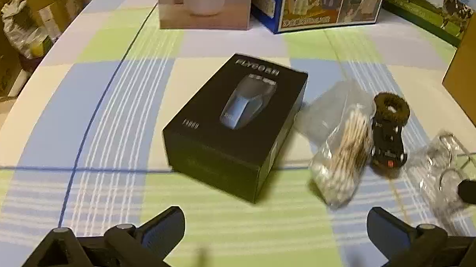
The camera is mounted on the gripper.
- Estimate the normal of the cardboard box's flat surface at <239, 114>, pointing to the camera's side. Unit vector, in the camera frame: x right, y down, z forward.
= (0.05, -0.67, -0.74)
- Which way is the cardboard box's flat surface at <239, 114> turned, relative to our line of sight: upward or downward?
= Upward
